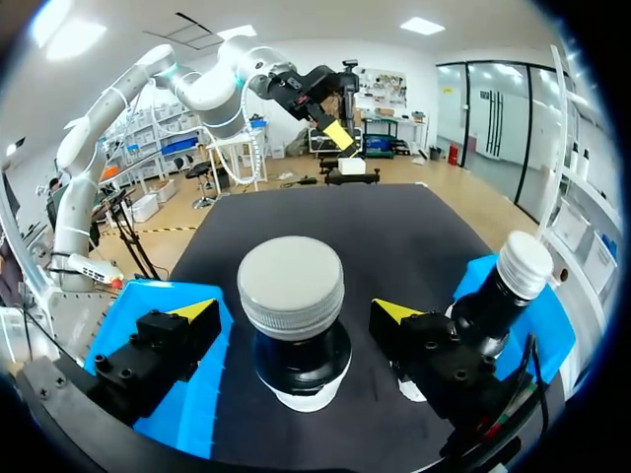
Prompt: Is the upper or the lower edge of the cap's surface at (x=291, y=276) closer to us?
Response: The lower edge.

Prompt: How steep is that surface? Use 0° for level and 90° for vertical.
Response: 5 deg.

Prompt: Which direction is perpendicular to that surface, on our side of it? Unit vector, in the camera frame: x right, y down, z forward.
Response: x=-0.02, y=-0.76, z=-0.65

